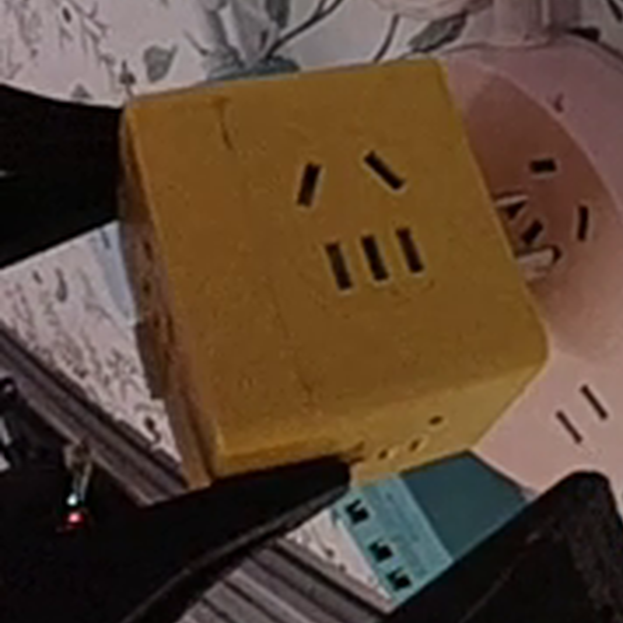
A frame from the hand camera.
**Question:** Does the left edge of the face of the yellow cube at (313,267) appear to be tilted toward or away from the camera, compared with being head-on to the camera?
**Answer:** Toward

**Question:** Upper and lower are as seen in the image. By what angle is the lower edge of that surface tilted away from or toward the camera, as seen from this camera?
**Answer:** 22° toward

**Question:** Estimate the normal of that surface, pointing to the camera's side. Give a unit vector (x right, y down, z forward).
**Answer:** x=0.15, y=-0.34, z=-0.93

